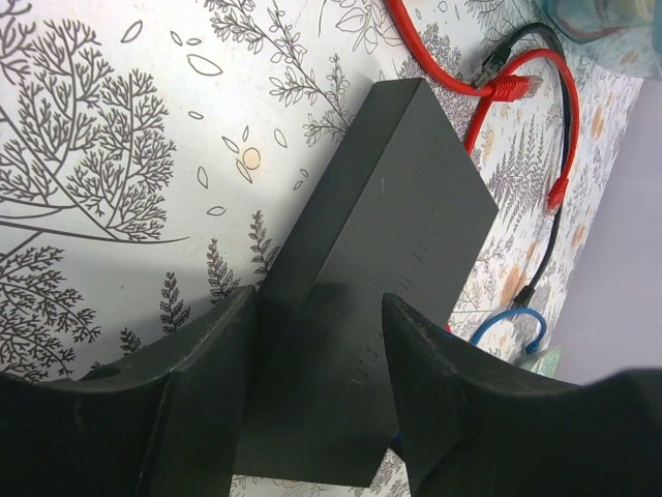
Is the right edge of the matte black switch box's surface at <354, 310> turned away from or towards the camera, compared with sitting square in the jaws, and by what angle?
Away by 41 degrees.
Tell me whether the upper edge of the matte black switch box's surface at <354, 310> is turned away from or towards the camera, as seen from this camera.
Towards.
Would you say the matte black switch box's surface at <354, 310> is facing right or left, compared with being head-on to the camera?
Right.
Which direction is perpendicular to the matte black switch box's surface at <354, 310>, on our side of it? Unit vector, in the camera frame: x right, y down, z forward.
x=0.66, y=0.21, z=-0.72
